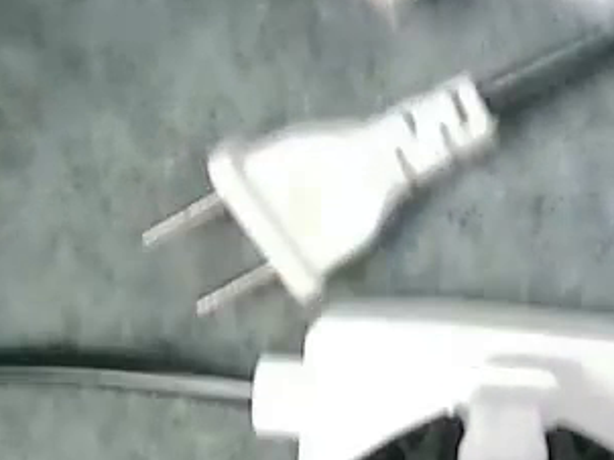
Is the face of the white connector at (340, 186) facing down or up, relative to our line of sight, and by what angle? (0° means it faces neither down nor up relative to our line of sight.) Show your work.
Normal (right, down, forward): [-0.19, 0.10, -0.98]
Result: 3° down.
